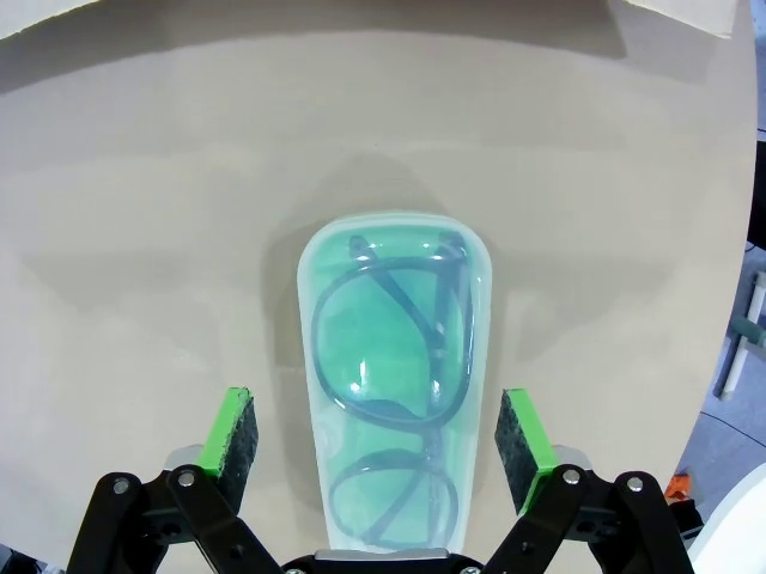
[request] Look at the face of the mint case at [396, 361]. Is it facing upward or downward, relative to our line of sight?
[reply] downward
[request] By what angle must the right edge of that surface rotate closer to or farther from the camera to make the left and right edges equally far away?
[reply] 0 deg
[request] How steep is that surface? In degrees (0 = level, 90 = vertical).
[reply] 6 deg
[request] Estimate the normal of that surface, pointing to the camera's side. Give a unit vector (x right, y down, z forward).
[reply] x=-0.03, y=0.22, z=-0.98
